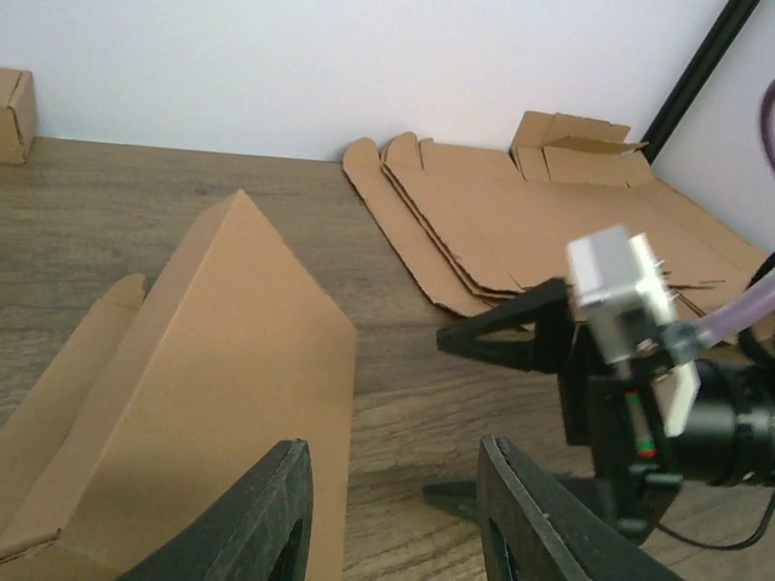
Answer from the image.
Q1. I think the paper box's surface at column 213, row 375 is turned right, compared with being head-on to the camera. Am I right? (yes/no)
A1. Yes.

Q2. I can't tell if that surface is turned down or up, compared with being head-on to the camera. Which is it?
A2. Up.

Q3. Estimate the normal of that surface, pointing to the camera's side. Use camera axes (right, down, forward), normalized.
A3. [0.87, -0.38, -0.30]

